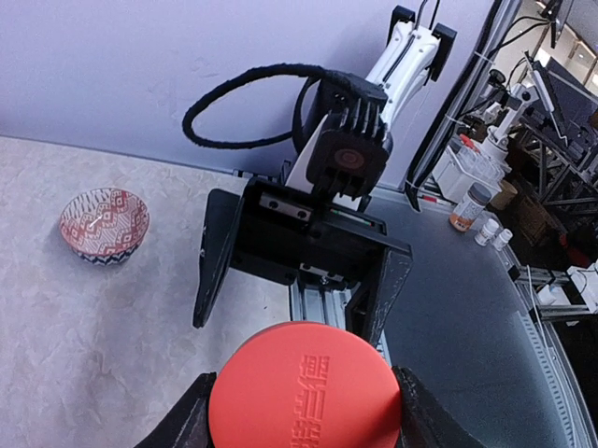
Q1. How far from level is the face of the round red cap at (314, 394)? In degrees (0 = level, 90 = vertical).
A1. 32°

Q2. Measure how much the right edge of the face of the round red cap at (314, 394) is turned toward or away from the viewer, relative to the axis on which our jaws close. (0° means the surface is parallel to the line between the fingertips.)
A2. away by 5°

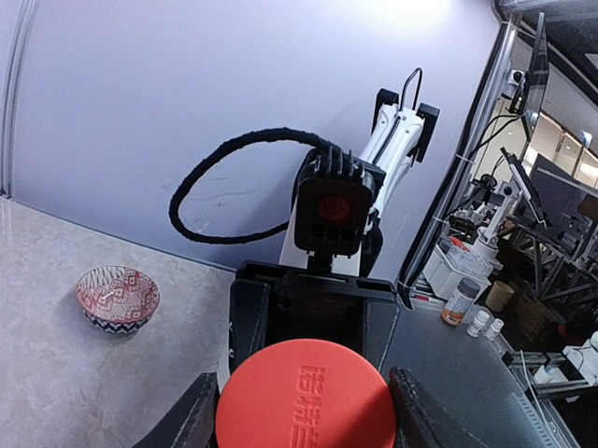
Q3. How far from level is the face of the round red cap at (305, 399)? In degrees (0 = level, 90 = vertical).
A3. 42°

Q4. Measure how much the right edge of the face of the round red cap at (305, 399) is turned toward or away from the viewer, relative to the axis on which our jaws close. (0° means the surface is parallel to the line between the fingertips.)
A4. away by 1°

